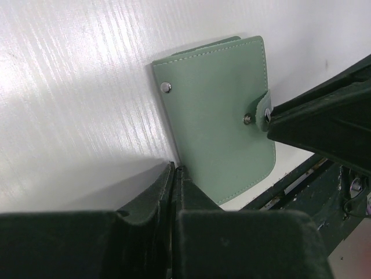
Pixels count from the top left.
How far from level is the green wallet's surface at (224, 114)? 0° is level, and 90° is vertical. 4 degrees.
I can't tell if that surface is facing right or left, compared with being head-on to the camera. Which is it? Right.
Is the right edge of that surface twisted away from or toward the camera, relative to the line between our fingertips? Away.
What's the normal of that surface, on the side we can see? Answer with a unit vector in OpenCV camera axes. (0.48, 0.18, -0.86)
